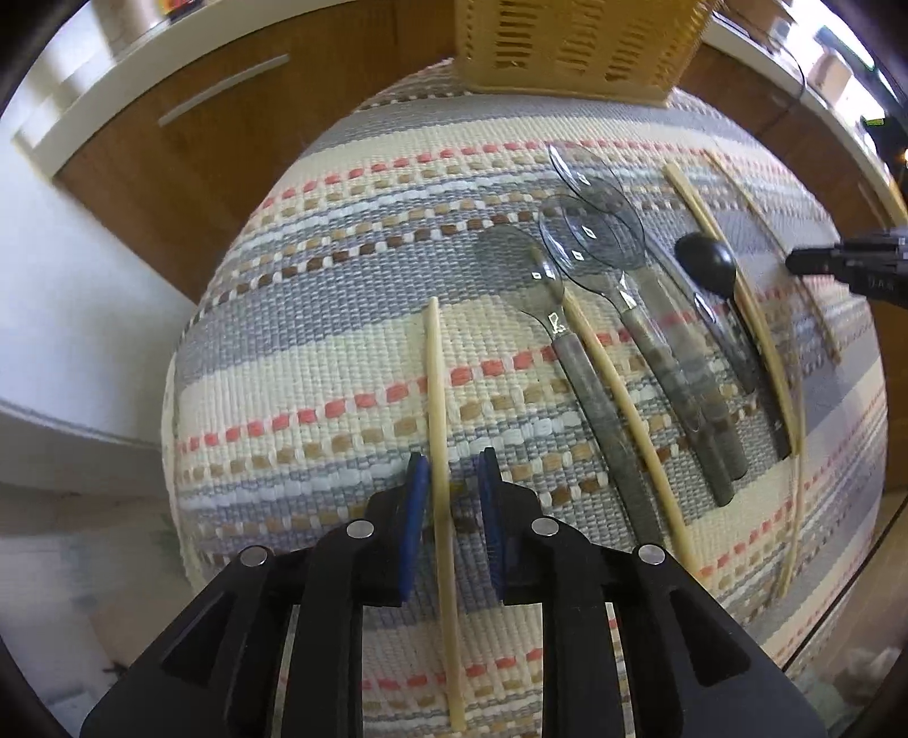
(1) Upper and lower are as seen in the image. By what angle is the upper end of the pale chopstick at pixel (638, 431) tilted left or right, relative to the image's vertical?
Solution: left by 25 deg
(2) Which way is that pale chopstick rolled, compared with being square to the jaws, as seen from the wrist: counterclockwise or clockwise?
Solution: counterclockwise
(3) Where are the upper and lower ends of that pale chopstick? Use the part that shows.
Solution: (562, 292) and (694, 577)
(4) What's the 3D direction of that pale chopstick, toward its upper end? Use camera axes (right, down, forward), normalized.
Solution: x=-0.44, y=-0.87, z=0.22
